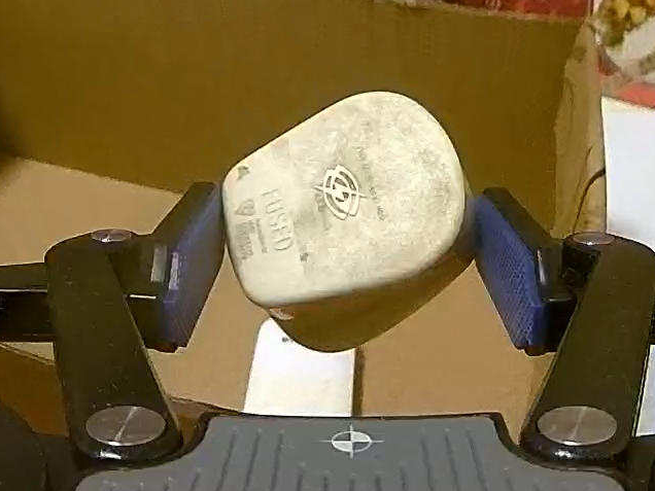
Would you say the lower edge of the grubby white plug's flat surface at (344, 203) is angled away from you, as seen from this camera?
no
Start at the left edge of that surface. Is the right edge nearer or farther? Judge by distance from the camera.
nearer
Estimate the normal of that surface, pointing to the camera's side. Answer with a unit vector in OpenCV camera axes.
[-0.37, -0.30, -0.88]
